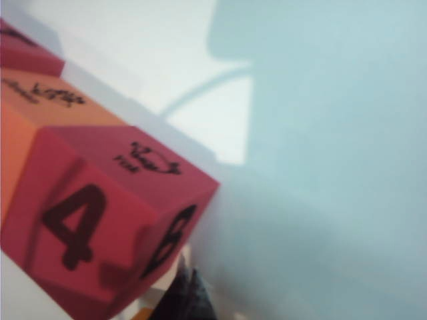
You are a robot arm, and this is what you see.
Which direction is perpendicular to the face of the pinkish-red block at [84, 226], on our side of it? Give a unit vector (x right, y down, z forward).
(-0.36, 0.12, -0.93)

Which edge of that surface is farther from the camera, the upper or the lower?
lower

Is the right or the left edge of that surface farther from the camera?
left

